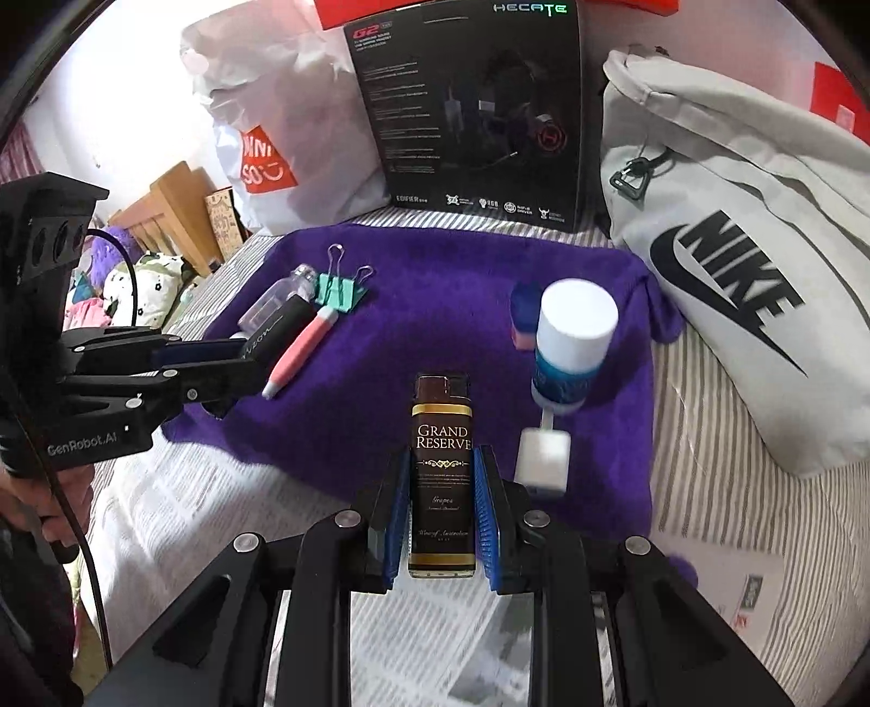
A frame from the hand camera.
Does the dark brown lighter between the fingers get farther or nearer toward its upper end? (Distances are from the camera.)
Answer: farther
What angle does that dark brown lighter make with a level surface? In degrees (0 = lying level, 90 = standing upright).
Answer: 6 degrees
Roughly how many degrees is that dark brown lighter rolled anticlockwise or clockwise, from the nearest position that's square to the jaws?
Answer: anticlockwise by 2 degrees
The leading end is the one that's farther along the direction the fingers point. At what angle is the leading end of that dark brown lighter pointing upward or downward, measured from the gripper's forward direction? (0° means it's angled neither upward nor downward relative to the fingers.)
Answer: upward by 47 degrees
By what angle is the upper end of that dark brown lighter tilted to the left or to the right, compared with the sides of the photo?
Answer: to the left by 2 degrees
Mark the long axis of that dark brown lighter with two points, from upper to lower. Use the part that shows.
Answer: (x=439, y=373) and (x=445, y=578)
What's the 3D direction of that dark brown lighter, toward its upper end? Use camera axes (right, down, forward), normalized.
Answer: [-0.02, -0.85, 0.52]
